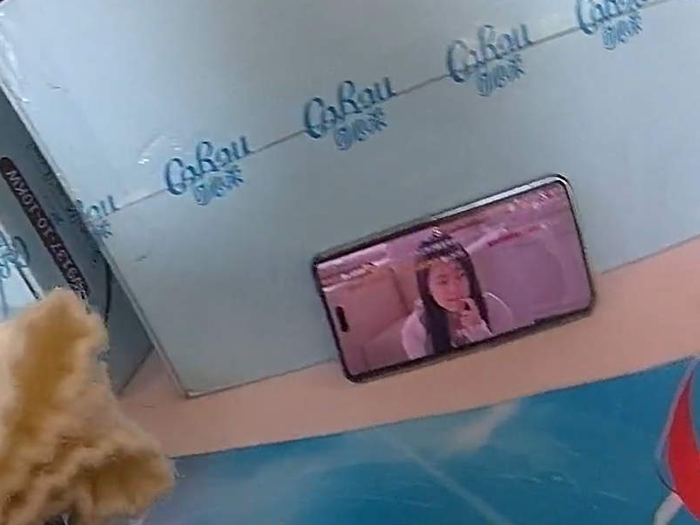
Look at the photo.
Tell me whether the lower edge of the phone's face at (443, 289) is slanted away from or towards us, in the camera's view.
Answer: away
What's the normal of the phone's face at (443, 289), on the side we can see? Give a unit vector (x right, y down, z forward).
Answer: (-0.08, 0.13, -0.99)
